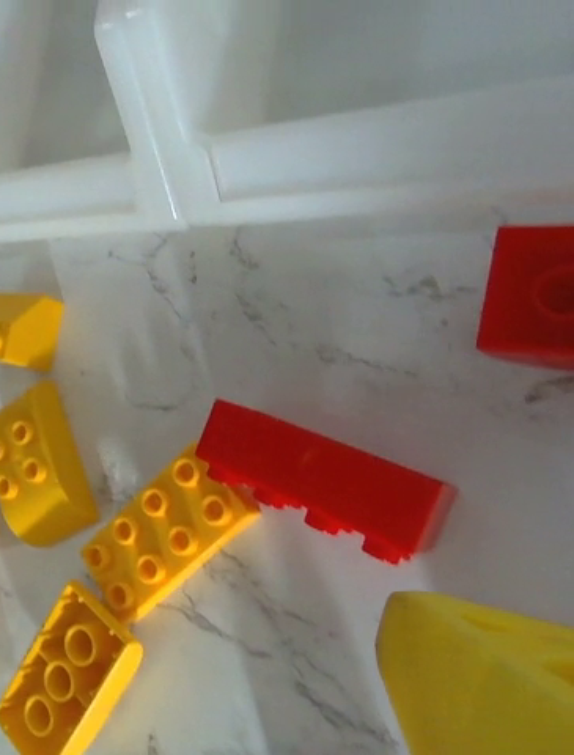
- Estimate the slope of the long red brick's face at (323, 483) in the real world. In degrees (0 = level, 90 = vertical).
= 2 degrees
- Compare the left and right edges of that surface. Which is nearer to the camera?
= right
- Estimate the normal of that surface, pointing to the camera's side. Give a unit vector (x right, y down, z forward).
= [-0.31, -0.19, -0.93]
